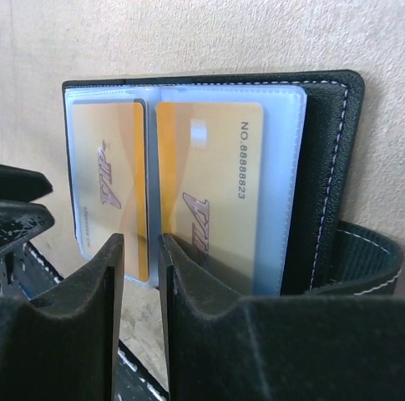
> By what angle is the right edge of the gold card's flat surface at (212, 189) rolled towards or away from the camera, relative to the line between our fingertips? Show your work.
Normal (right, down, forward): x=-0.70, y=0.21, z=-0.68
Line between the fingertips: x=0.98, y=0.00, z=0.17
Result: towards the camera by 54 degrees
